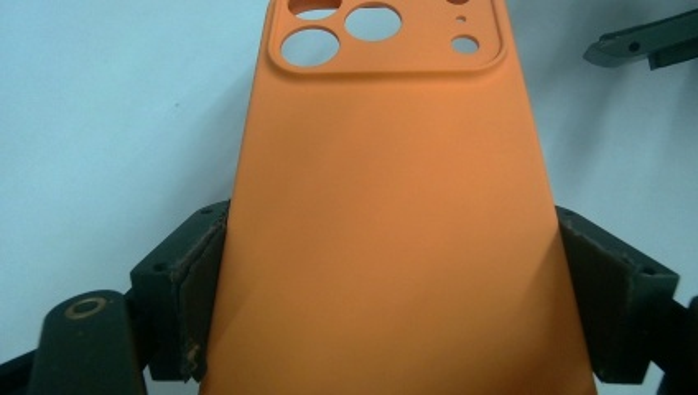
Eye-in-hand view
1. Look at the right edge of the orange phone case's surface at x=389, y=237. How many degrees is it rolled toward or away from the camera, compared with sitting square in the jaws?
toward by 1°
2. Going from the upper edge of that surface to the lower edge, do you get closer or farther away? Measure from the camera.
closer
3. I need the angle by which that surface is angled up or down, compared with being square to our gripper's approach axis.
up by 35°
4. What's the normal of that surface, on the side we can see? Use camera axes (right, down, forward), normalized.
(-0.02, -0.30, -0.95)
